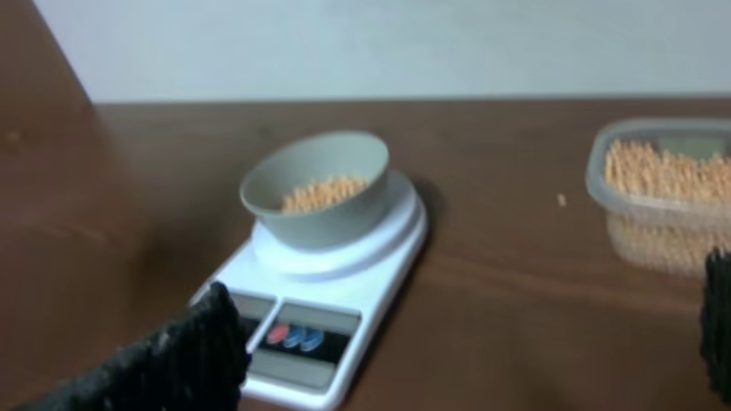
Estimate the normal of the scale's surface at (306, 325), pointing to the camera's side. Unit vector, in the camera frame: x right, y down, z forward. [-0.29, -0.74, -0.61]
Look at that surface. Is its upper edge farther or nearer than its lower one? farther
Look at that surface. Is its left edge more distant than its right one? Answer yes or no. yes
